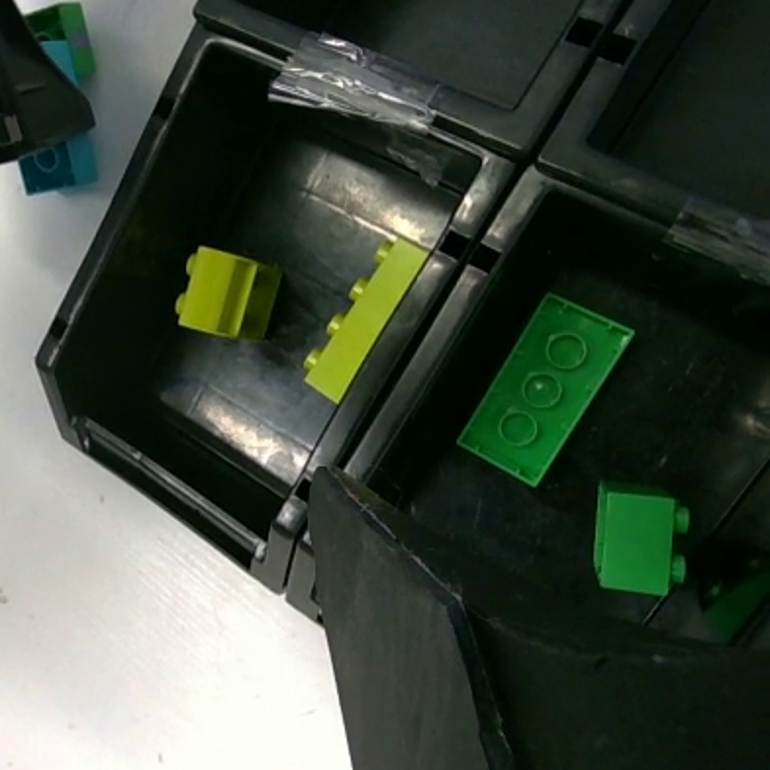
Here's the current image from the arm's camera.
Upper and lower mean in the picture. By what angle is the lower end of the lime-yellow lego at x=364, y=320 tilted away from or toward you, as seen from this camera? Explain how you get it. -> Ends: lower x=318, y=392; upper x=412, y=244
Axis, upper to lower (right, down, forward): [-0.53, 0.84, 0.12]
Result: 3° away from me.
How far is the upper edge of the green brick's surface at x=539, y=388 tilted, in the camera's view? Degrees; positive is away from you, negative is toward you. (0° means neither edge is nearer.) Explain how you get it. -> Normal (right, down, forward): [-0.13, 0.03, -0.99]
Result: -2
